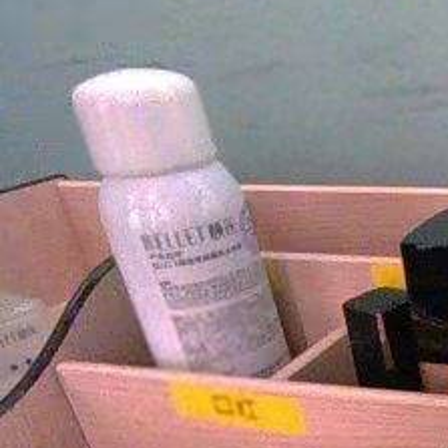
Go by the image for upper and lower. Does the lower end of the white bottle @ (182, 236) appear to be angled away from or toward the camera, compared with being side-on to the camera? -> away
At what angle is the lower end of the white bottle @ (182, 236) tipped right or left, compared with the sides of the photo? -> 20° right
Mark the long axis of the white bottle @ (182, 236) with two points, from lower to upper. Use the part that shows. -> (235, 384) and (122, 69)
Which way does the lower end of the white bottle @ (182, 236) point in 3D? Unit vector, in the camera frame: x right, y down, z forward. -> (0.25, 0.96, 0.14)
